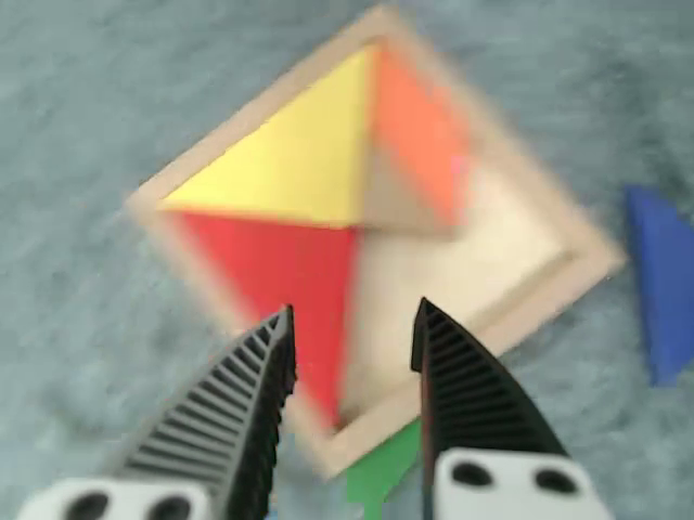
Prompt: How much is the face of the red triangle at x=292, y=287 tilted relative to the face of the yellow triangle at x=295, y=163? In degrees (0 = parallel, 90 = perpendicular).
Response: 2°

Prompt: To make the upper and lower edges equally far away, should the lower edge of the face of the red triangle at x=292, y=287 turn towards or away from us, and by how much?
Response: turn it 4° away from us

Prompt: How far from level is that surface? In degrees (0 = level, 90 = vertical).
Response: 1°

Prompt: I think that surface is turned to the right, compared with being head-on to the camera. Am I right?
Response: no

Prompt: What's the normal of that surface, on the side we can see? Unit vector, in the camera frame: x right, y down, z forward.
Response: [-0.09, -0.12, -0.99]

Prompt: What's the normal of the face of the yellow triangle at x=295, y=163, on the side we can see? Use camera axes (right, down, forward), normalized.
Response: [-0.08, -0.15, -0.99]

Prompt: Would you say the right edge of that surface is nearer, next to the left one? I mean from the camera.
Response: yes

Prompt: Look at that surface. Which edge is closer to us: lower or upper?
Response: lower

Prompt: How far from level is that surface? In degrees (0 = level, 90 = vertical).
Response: 2°

